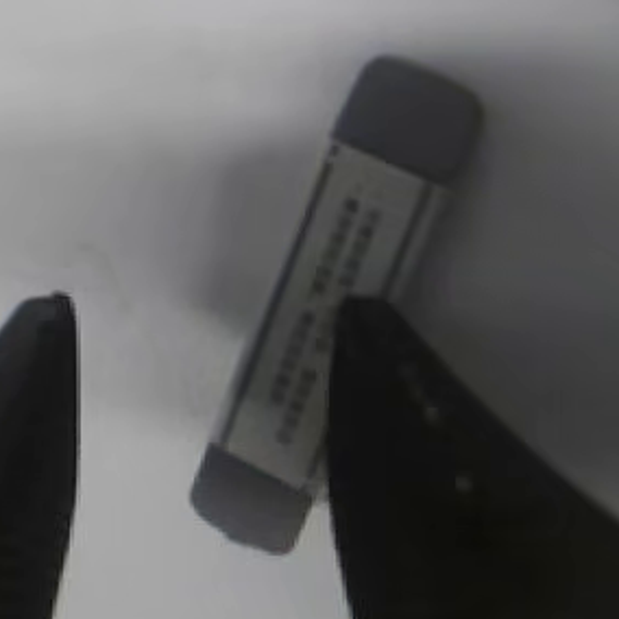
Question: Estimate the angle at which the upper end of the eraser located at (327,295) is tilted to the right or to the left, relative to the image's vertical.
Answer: Right by 26 deg

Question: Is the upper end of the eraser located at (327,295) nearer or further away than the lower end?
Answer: Nearer

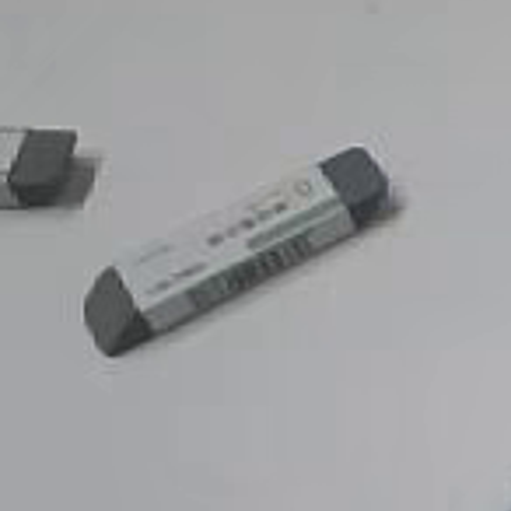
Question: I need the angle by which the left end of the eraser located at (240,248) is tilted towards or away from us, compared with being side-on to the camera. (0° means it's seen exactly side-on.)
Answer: Towards by 1 deg

